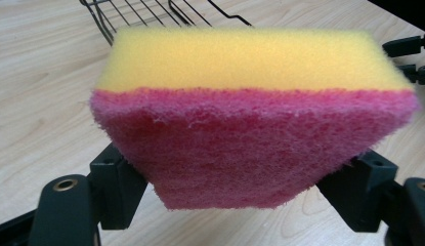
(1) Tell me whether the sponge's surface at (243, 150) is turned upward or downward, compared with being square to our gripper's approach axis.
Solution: Down
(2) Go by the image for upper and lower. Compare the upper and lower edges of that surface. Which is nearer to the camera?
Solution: Upper
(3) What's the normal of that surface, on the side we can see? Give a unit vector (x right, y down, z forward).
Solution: x=0.03, y=0.86, z=-0.51
